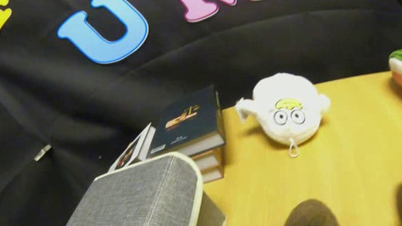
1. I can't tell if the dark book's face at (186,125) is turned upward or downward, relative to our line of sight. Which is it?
Upward
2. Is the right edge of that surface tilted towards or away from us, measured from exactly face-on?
Towards us
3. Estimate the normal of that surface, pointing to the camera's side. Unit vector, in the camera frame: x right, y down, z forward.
x=-0.48, y=-0.80, z=-0.37
